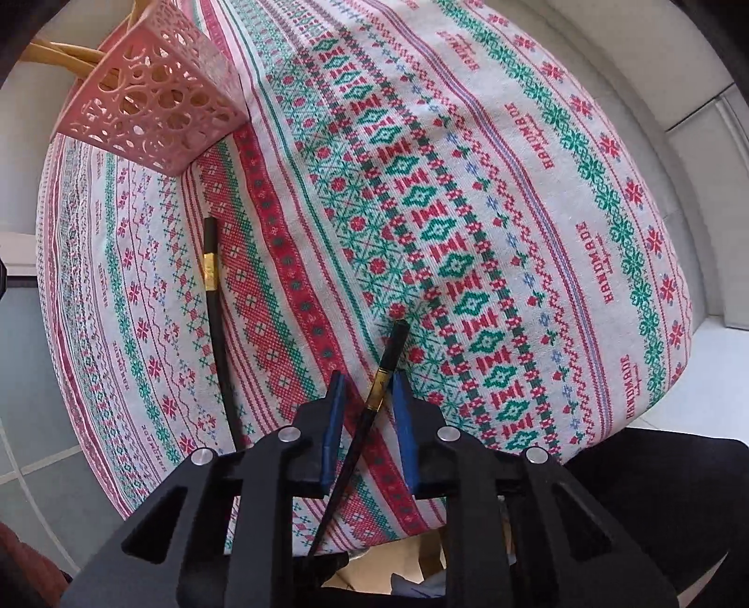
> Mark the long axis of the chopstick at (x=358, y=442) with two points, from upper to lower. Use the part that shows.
(x=403, y=320) and (x=308, y=560)
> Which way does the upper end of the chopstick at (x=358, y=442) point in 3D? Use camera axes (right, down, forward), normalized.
(0.32, -0.94, -0.09)
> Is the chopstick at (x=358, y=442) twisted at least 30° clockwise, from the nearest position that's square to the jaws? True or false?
false
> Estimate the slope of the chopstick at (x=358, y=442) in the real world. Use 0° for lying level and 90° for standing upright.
1°
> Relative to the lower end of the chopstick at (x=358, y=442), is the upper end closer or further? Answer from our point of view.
closer
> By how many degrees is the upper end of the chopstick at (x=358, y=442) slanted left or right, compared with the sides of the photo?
right by 22°
